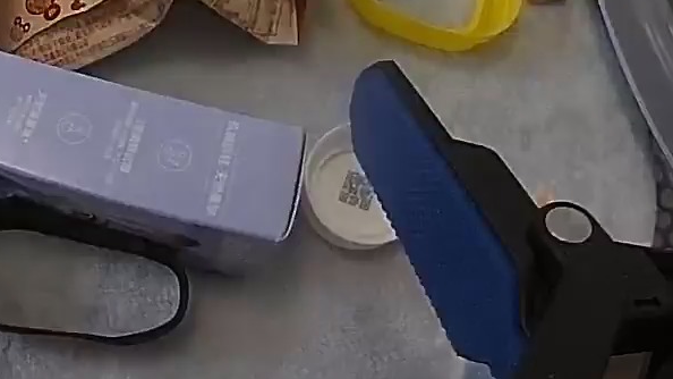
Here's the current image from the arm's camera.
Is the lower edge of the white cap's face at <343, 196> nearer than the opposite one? Yes
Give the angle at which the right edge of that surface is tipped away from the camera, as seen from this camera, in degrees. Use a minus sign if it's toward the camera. 15
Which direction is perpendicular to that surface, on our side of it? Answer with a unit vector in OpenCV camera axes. x=0.24, y=-0.34, z=-0.91
